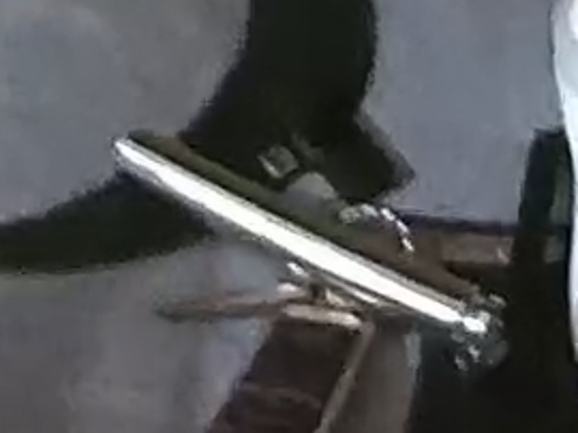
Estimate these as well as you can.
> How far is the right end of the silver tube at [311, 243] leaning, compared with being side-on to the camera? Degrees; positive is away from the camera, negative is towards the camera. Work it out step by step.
Ends: right [509, 332]; left [117, 142]
Axis, left to right (right, down, forward): [0.81, 0.42, -0.41]
Result: -23
